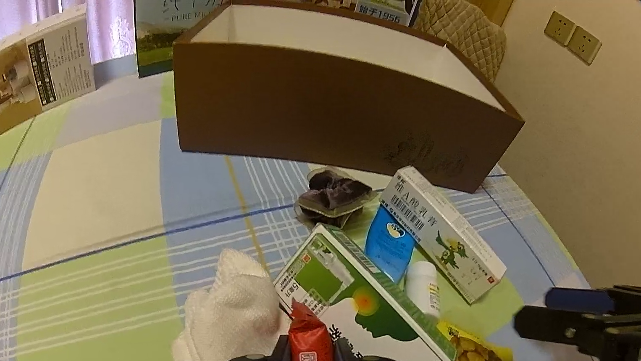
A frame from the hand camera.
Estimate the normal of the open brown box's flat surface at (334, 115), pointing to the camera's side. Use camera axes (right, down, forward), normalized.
x=0.03, y=0.69, z=-0.73
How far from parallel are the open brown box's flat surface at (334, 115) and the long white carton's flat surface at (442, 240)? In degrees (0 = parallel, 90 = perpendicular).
52°
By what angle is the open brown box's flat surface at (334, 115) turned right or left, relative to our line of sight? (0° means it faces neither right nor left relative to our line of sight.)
4° right
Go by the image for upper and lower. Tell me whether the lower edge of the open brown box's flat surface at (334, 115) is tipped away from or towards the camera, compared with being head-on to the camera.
away
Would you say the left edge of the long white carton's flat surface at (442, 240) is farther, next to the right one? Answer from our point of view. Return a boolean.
true
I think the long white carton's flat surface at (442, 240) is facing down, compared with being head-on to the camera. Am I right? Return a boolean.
true
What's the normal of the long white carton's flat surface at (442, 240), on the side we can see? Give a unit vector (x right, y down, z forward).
x=-0.71, y=0.23, z=-0.66
